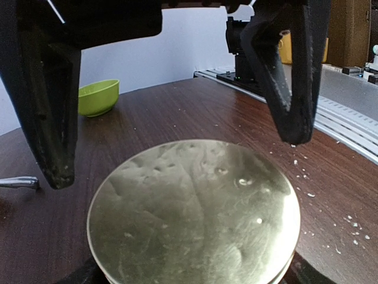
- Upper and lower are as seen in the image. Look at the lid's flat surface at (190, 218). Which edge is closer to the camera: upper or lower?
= Lower.
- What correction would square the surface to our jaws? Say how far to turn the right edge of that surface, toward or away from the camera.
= Turn it 3 deg away from the camera.
